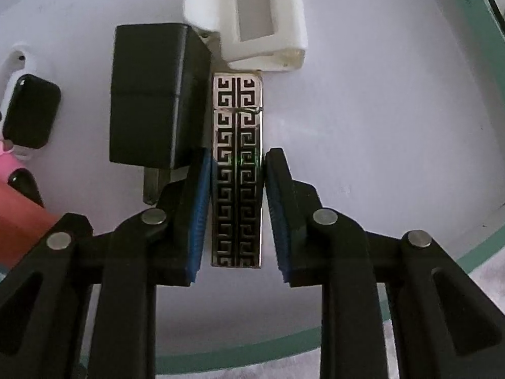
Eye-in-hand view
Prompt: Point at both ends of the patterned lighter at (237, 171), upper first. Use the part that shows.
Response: (238, 72) and (235, 268)

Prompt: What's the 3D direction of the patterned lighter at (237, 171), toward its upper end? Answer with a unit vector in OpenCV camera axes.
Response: x=0.01, y=-0.99, z=-0.14

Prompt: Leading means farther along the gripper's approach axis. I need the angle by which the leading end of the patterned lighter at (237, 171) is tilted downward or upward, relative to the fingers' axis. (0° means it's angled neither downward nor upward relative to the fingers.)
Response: 63° up

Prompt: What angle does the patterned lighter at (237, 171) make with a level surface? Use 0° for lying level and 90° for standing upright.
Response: 2°

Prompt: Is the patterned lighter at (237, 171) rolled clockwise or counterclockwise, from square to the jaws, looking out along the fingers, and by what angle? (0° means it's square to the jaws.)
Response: 1° CW

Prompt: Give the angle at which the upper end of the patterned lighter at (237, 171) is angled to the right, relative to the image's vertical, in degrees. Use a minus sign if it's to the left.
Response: 1

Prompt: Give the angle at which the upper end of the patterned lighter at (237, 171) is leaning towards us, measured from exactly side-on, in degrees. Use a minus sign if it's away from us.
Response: 5

